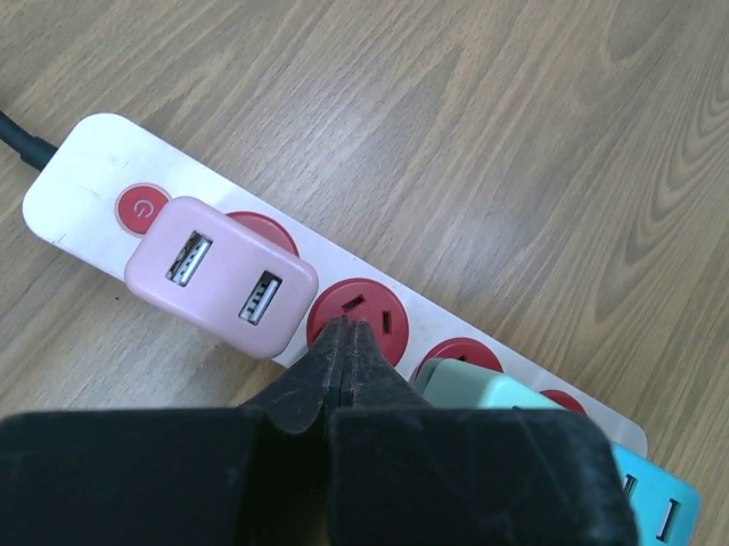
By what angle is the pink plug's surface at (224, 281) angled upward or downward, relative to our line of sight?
4 degrees up.

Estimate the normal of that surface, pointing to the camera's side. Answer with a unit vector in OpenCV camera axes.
(0.26, -0.08, -0.96)

